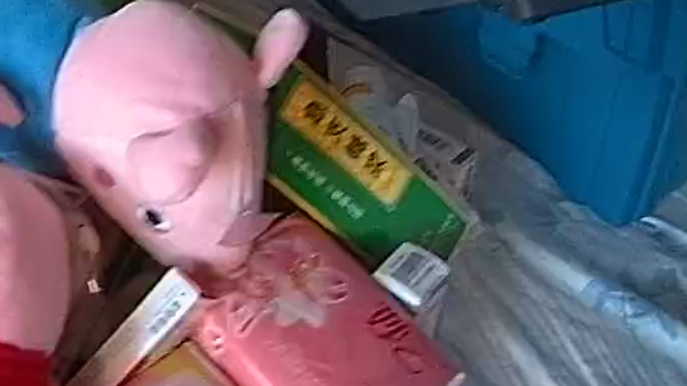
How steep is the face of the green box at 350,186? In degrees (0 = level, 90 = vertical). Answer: 48°
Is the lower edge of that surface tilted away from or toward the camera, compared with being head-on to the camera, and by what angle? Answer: 8° toward the camera
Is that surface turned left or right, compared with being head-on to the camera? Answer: right
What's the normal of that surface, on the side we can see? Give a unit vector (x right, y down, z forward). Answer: x=0.27, y=-0.12, z=-0.96
